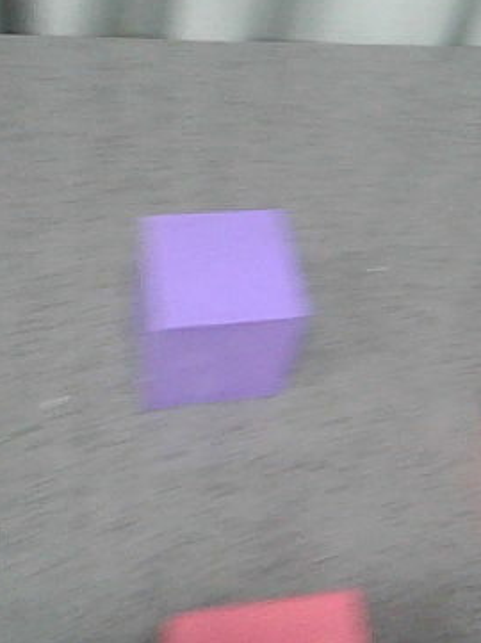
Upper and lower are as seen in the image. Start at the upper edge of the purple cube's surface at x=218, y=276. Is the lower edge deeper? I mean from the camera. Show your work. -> Normal (right, down, forward): (0.10, -0.61, -0.79)
Result: no
